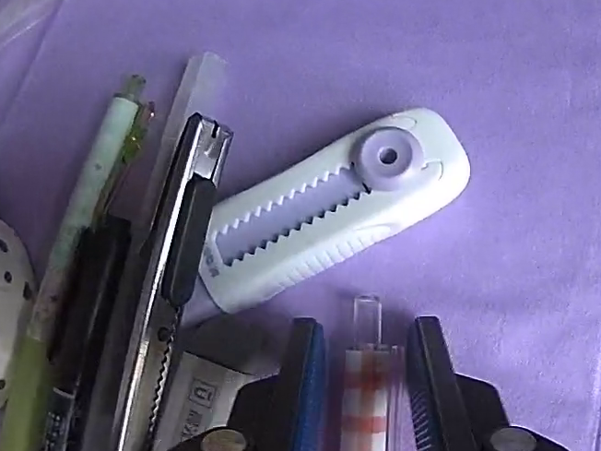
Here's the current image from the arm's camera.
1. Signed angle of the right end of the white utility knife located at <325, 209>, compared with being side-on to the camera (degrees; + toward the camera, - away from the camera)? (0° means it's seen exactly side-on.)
7
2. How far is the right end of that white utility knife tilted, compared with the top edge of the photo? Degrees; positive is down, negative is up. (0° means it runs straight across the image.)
-29
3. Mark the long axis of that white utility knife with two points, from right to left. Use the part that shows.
<457, 136> and <194, 281>
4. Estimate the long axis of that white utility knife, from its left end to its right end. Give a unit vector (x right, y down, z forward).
x=0.86, y=-0.48, z=-0.16
